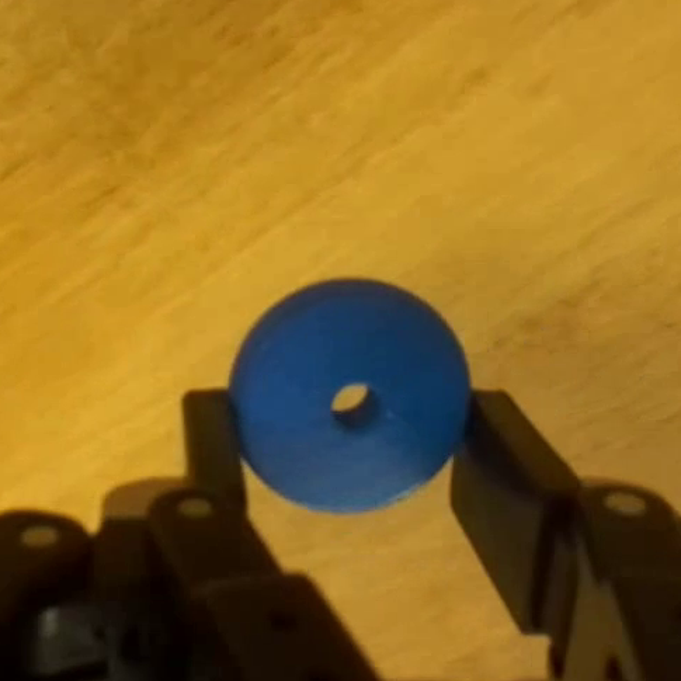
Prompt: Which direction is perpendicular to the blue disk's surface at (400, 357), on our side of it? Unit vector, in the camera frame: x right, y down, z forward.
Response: [0.11, 0.10, -0.99]

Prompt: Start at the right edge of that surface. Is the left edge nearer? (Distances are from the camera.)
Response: Yes.

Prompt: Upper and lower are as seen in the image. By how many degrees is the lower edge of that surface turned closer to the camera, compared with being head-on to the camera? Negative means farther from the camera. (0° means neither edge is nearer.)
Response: -7

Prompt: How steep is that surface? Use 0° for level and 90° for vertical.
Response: 15°.

